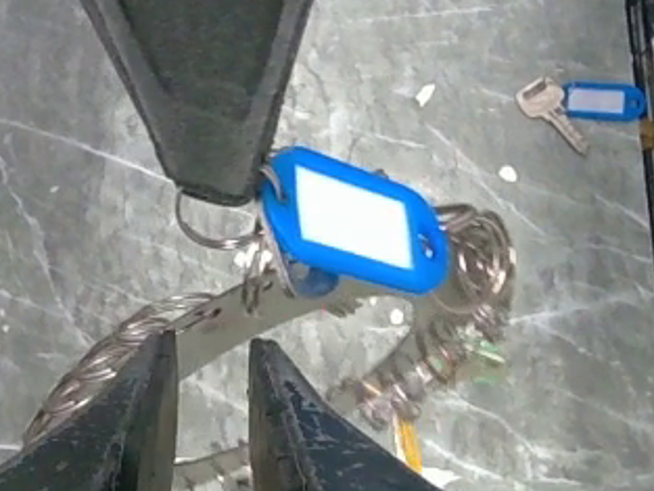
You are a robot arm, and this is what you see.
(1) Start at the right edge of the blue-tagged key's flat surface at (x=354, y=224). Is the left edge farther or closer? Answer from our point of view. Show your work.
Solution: Normal (right, down, forward): (0.58, -0.37, -0.72)
Result: closer
